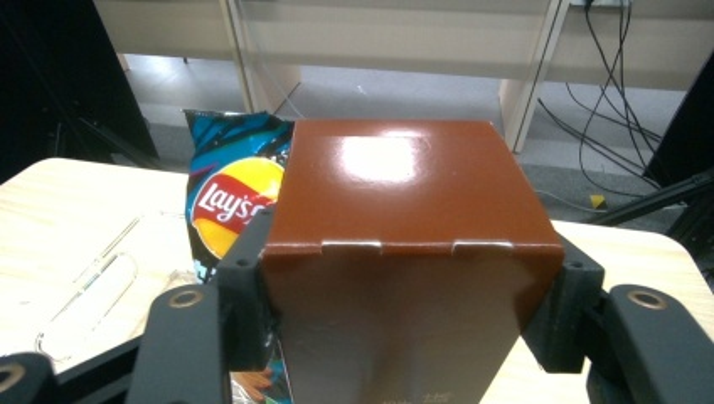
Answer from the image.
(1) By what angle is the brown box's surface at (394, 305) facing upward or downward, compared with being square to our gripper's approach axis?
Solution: 22° downward
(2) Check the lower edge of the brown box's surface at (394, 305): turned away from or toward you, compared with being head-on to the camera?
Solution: Away from me
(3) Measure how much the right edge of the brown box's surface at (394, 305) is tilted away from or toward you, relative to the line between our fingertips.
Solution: 1° away from me
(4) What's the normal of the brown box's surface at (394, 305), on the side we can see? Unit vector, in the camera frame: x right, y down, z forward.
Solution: x=0.02, y=0.63, z=-0.77
